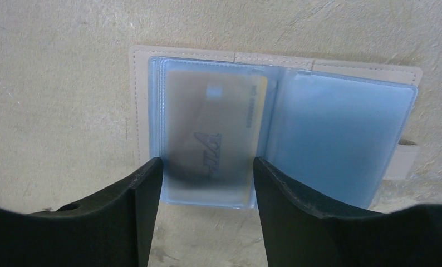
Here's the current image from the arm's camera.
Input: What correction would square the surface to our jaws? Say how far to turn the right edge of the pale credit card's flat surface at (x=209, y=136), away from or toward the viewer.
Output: Turn it 3 deg away from the viewer
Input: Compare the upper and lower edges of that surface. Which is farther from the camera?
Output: Lower
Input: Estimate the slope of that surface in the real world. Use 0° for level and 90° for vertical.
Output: 2 deg
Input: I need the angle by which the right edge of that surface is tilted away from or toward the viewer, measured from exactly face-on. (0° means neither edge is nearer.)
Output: 3 deg toward
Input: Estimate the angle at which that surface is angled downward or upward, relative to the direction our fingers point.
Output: 30 deg up
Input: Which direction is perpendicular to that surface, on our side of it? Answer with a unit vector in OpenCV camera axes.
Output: (0.00, 0.34, -0.94)
